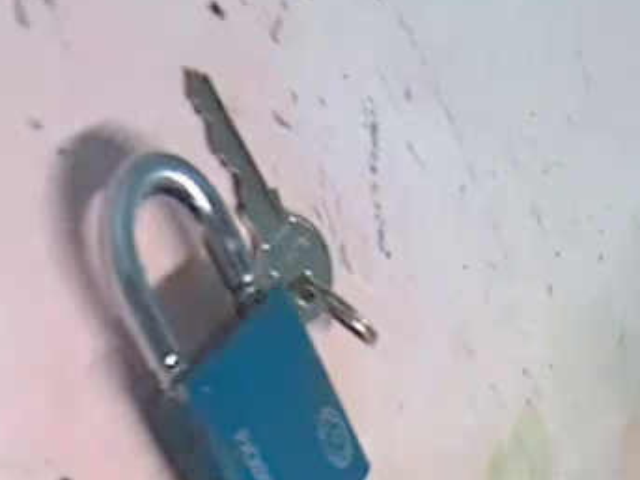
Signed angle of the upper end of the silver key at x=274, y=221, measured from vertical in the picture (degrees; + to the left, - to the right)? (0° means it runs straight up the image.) 31
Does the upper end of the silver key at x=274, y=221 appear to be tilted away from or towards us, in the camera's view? Towards us
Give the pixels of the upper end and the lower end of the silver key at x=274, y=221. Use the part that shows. x=184, y=73 and x=356, y=356
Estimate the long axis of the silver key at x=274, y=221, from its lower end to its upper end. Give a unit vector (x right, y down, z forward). x=-0.59, y=-0.78, z=-0.21
